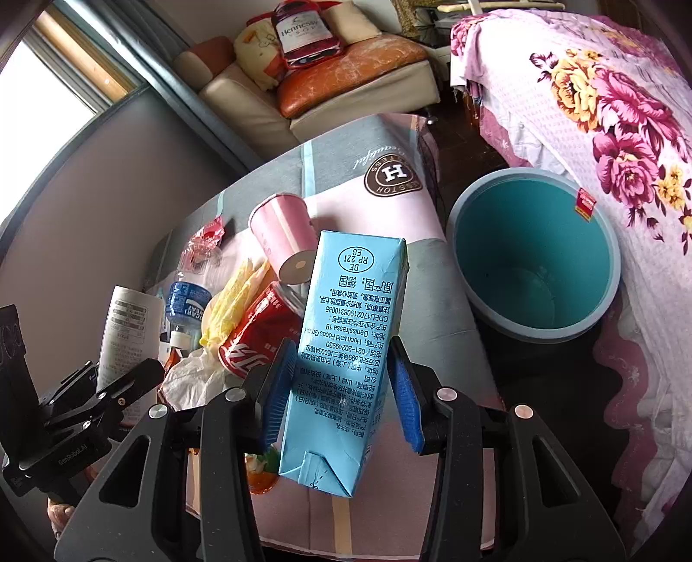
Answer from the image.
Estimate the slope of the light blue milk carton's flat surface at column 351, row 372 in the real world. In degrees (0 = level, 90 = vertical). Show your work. Normal (right, down, forward): x=-0.26, y=-0.16, z=-0.95
Up: x=-0.42, y=-0.42, z=-0.81
Result: 19 degrees
